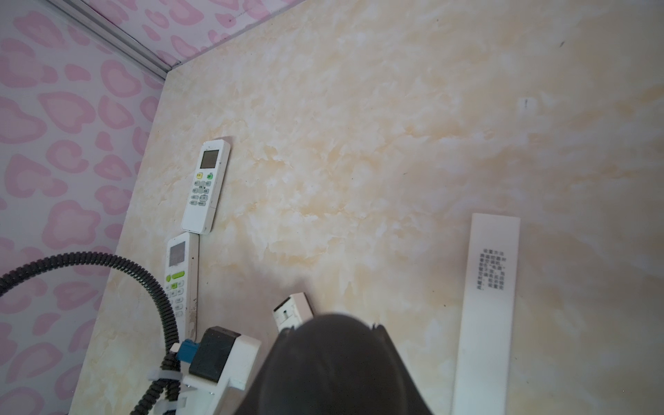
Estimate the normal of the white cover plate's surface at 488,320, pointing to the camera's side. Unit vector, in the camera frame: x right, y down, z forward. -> x=-0.48, y=-0.22, z=-0.85
